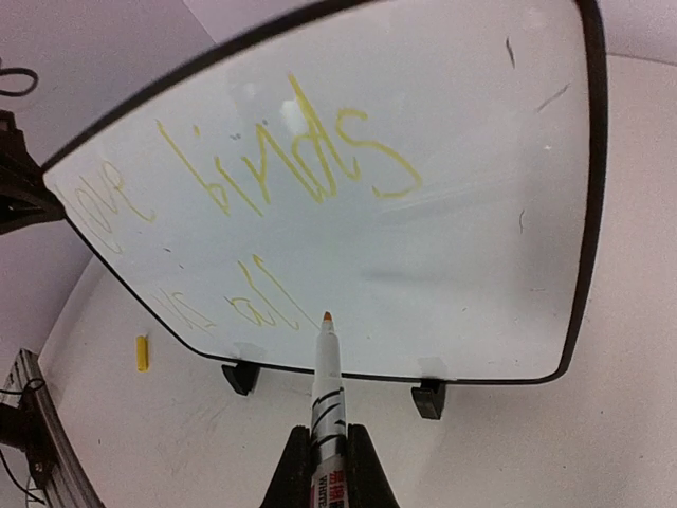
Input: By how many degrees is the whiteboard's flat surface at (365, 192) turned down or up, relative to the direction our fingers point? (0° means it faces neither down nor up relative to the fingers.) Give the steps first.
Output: Normal (right, down, forward): x=-0.28, y=0.70, z=-0.66
Fingers: x=-0.02, y=-0.44, z=0.90
Result: down by 20 degrees
